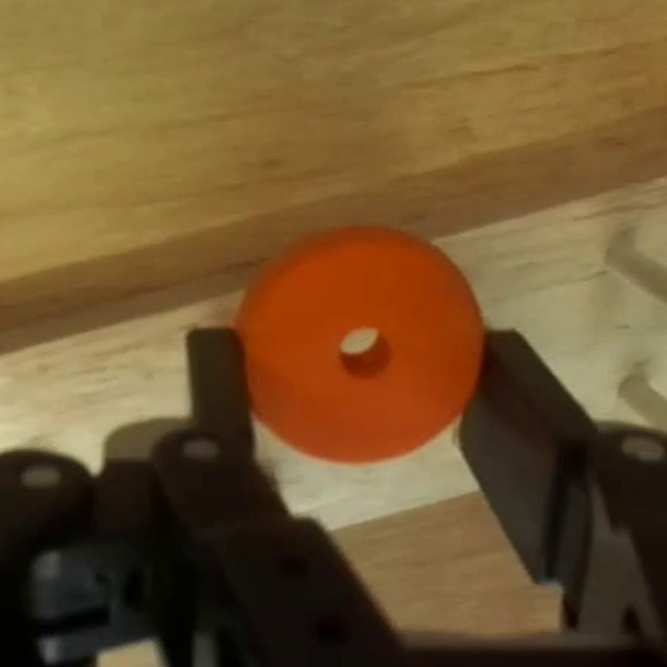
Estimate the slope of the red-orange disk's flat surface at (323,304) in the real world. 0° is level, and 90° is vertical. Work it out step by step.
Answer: Normal (right, down, forward): (0.14, 0.18, -0.97)
Up: (0.26, 0.38, -0.89)
Result: 14°
